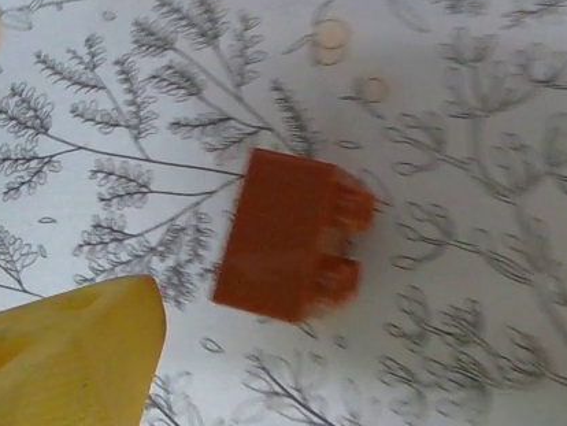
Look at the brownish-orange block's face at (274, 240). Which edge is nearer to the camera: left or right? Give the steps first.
Normal (right, down, forward): x=-0.30, y=-0.05, z=-0.95
Result: Right.
